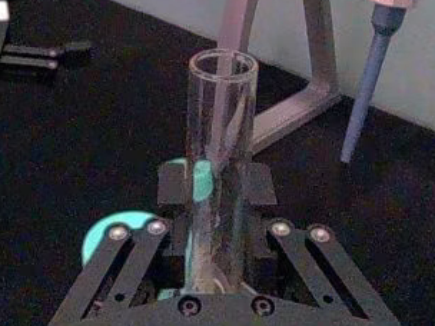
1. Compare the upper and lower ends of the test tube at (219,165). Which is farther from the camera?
The lower end.
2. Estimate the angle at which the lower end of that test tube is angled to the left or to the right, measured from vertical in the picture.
2° to the left.
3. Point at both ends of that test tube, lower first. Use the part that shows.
(214,294) and (224,49)
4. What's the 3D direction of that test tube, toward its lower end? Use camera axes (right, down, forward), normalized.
(-0.04, 0.88, 0.48)
